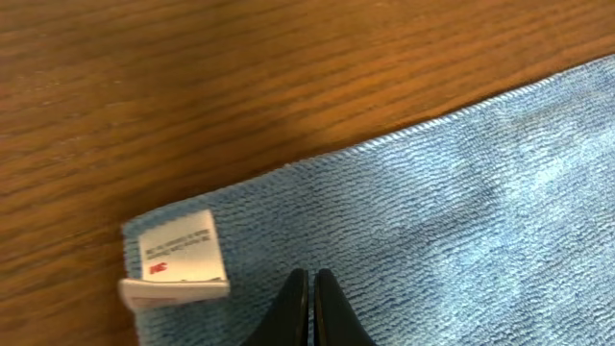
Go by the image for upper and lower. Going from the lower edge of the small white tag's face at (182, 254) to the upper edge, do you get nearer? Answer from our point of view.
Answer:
No
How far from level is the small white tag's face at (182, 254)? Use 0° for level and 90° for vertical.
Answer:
12°
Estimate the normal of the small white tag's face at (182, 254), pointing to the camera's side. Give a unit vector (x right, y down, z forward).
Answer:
(0.14, -0.43, -0.89)
